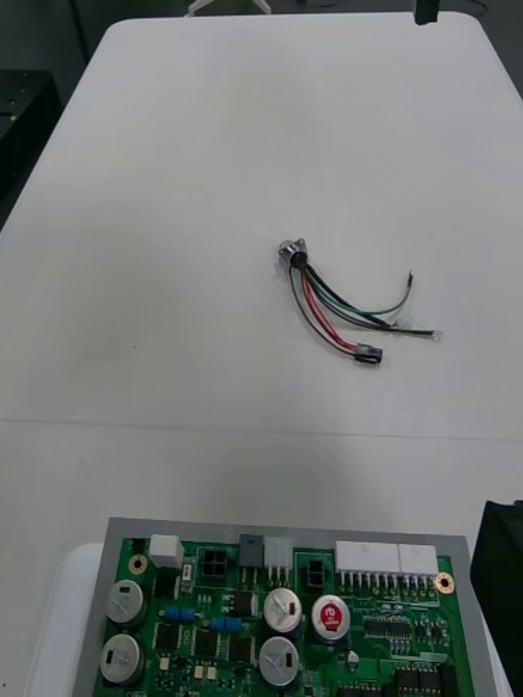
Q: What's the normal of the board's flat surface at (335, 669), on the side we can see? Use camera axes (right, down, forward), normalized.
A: [-0.04, -0.47, -0.88]
